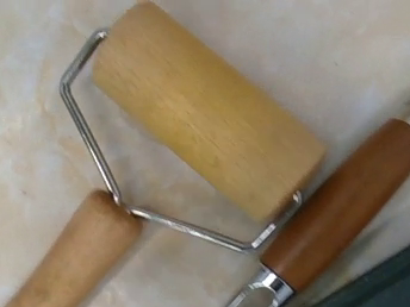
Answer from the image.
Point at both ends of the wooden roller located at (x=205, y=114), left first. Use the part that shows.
(x=110, y=29) and (x=295, y=195)

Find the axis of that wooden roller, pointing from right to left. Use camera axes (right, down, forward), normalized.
[-0.74, -0.66, 0.11]

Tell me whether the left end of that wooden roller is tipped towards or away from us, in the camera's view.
away from us

